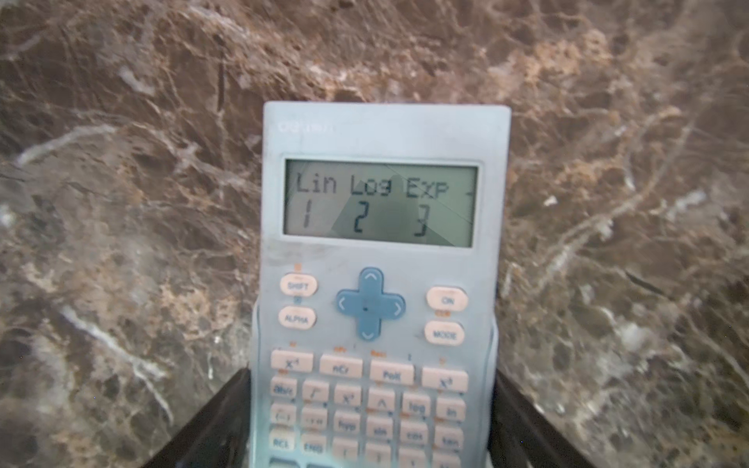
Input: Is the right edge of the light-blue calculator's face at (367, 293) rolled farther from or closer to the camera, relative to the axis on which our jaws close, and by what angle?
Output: Closer to the camera by 6°.
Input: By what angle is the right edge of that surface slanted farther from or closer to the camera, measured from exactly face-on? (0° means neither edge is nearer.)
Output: Closer to the camera by 5°.
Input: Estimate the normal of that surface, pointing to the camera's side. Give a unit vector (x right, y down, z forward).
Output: [-0.06, 0.06, -1.00]
